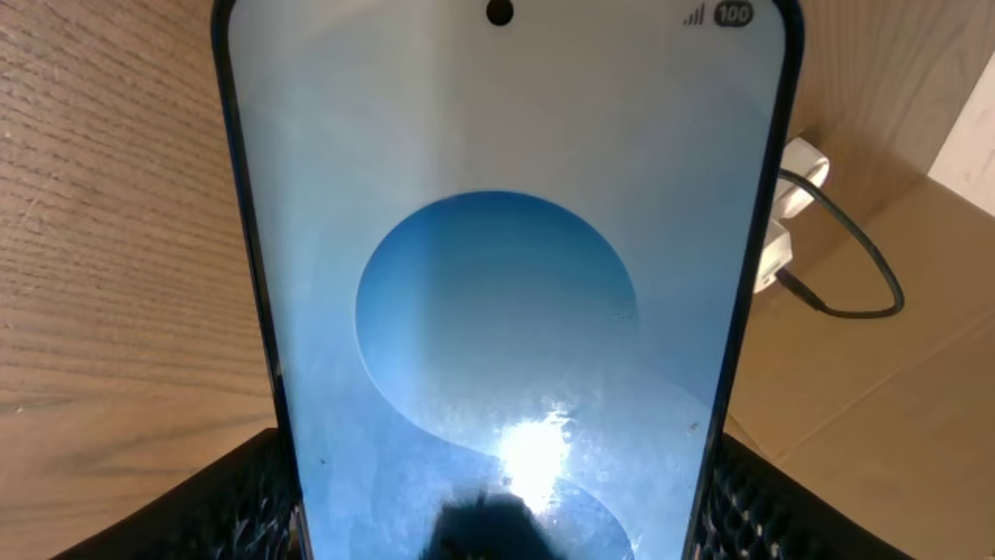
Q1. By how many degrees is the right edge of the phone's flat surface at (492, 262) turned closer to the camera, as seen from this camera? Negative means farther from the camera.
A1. 5

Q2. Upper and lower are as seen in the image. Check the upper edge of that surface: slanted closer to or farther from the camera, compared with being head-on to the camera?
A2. Closer.

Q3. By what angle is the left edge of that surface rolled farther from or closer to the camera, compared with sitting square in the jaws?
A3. Farther by 3°.

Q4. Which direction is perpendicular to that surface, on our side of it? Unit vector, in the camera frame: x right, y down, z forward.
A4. (-0.07, 0.36, -0.93)

